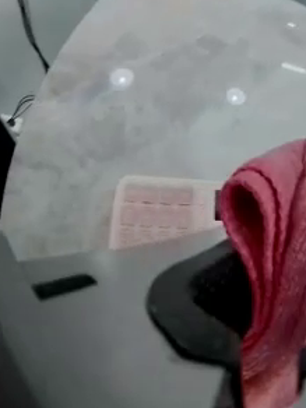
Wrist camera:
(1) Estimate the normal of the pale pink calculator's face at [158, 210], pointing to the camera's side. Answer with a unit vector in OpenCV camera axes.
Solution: x=-0.19, y=-0.14, z=-0.97
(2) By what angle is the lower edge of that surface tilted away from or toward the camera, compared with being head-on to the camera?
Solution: 7 degrees toward the camera
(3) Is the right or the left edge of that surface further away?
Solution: the left edge
